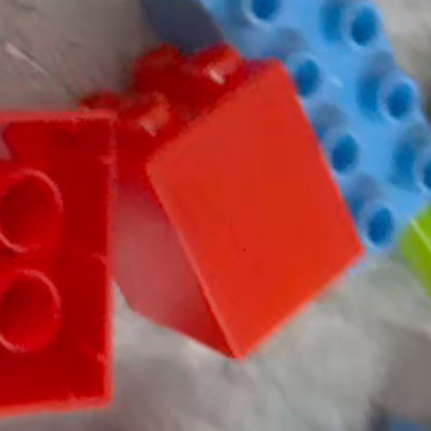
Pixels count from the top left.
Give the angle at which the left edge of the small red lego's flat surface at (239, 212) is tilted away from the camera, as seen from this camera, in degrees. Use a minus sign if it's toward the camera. -39
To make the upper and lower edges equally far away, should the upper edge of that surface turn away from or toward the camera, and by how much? Turn it 12° away from the camera
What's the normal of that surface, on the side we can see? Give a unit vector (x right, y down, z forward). x=0.61, y=0.16, z=-0.78
